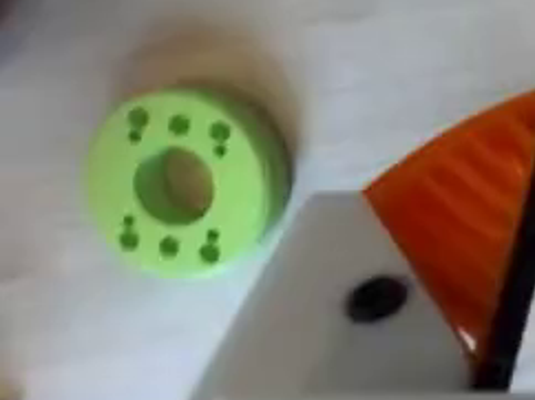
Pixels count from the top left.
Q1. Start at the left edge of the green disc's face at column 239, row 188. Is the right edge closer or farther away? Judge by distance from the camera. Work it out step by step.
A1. Normal (right, down, forward): (-0.49, 0.15, -0.86)
Result: Closer

